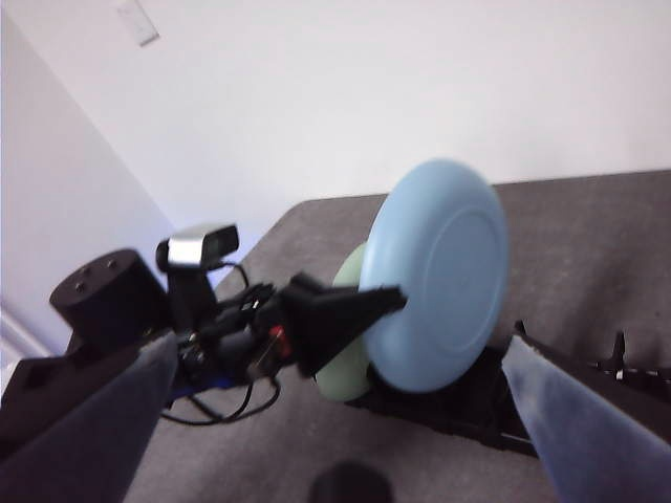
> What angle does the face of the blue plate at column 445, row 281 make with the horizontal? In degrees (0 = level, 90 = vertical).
90 degrees.
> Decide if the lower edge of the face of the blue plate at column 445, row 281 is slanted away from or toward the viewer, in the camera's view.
Away.
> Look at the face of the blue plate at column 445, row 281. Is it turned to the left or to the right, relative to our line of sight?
Right.
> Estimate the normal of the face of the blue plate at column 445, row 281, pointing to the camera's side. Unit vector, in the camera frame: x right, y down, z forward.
x=0.63, y=0.16, z=-0.76
